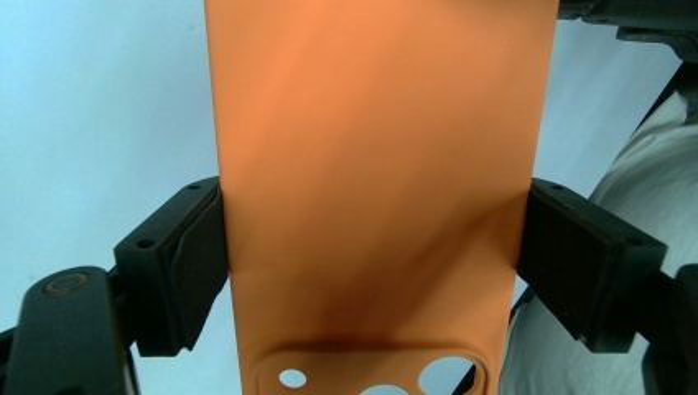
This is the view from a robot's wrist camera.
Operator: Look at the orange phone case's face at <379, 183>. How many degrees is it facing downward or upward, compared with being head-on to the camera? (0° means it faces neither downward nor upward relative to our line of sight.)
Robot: down by 13 degrees
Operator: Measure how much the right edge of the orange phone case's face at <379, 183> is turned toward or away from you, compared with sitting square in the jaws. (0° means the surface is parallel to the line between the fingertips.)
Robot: away by 1 degree
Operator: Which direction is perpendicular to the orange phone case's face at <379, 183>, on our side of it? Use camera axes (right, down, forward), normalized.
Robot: [0.01, 0.26, -0.96]
